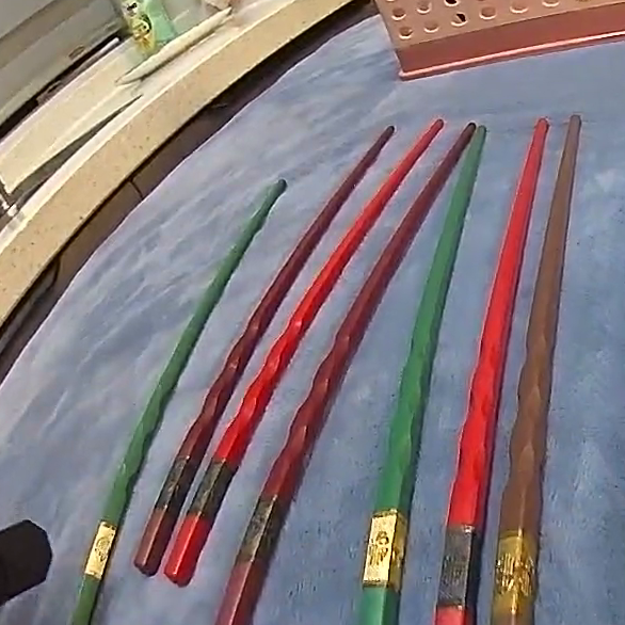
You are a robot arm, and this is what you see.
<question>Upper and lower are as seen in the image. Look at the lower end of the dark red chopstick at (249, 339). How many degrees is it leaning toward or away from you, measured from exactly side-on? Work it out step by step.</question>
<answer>Ends: lower (142, 572); upper (392, 126)
Axis, upper to lower (right, down, forward): (-0.38, 0.70, -0.60)
Result: 38° toward</answer>
